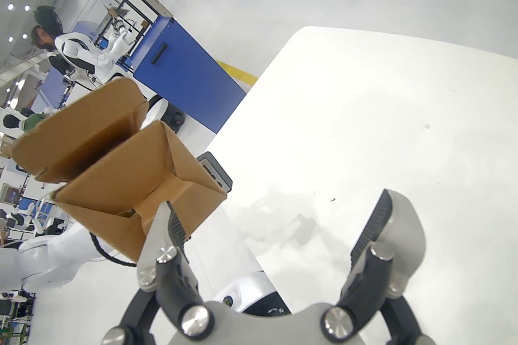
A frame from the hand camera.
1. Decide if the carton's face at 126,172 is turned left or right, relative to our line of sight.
right
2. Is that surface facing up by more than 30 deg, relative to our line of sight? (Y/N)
N
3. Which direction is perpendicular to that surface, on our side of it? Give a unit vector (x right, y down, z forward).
[0.73, 0.30, -0.61]
